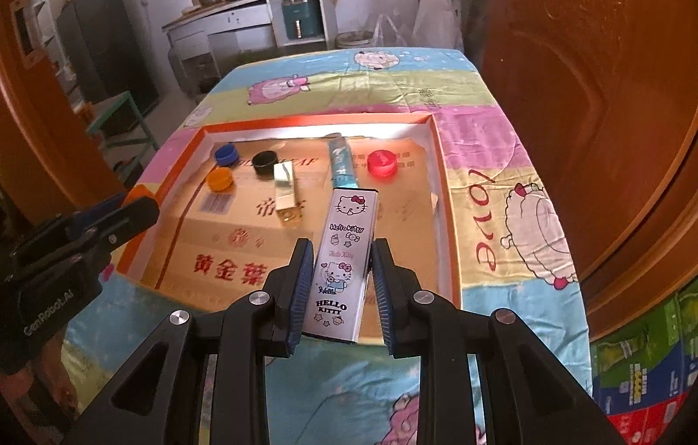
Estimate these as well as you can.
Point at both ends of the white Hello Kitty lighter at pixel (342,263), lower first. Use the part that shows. (329,339) and (355,186)
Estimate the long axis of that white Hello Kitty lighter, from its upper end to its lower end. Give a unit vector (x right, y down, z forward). x=-0.15, y=0.89, z=-0.44
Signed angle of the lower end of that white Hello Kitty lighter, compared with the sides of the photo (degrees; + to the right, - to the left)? -10
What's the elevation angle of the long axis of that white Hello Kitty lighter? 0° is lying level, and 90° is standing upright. 8 degrees.
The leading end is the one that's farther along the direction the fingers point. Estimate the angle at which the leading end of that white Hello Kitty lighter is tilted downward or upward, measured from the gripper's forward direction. 39 degrees up.
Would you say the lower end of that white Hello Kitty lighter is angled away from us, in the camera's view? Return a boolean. False
